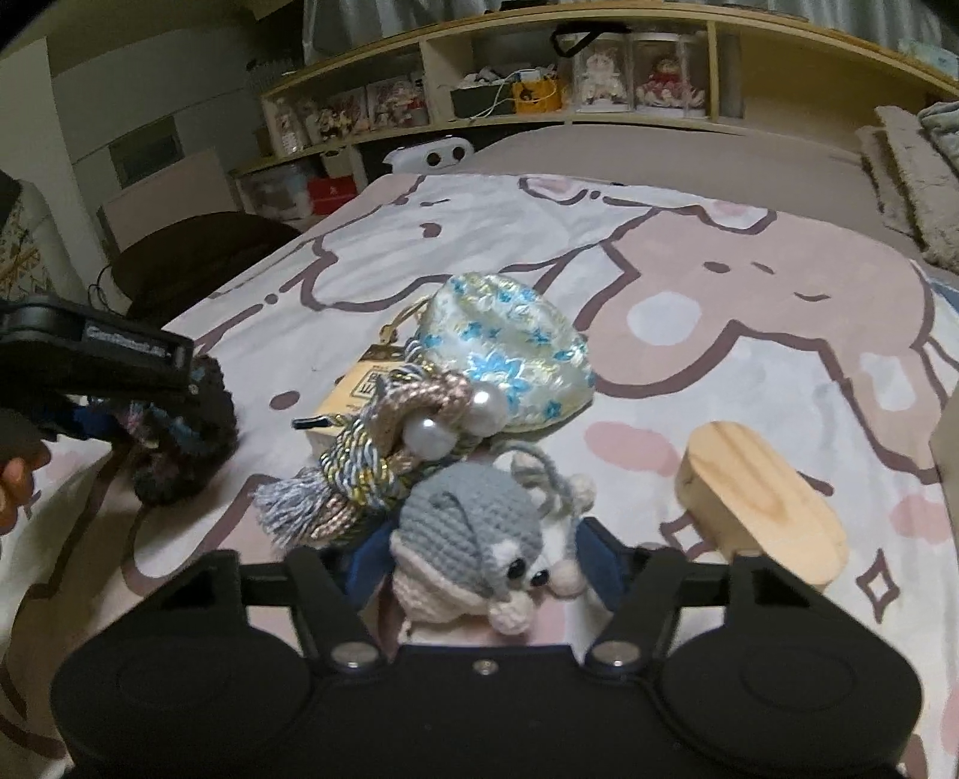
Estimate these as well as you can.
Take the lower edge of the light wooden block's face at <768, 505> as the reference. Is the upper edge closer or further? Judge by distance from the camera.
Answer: Further
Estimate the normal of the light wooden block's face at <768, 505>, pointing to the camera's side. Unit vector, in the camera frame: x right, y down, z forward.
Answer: [-0.13, -0.74, -0.66]
